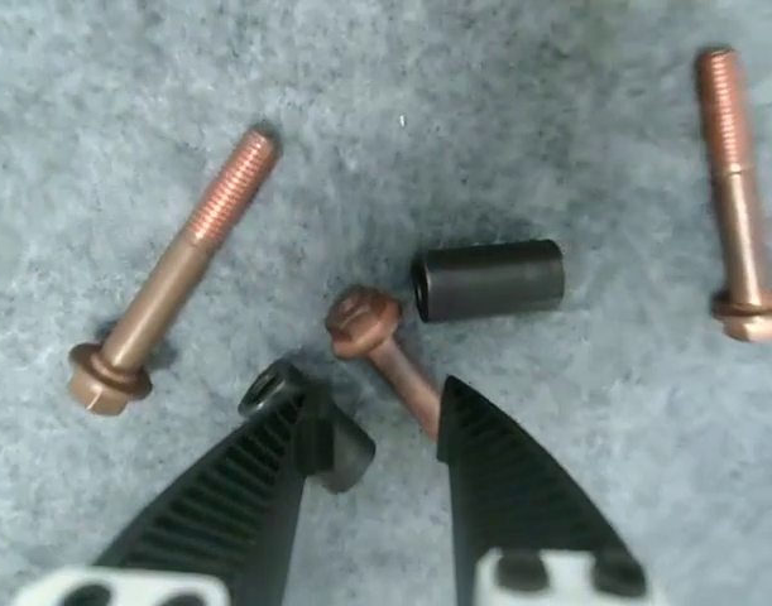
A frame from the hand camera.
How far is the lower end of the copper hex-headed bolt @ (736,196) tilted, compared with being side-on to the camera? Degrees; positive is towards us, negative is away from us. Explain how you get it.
Ends: lower (754,340); upper (715,48)
Axis, upper to lower (right, down, forward): (0.26, 0.93, 0.24)
Result: -12

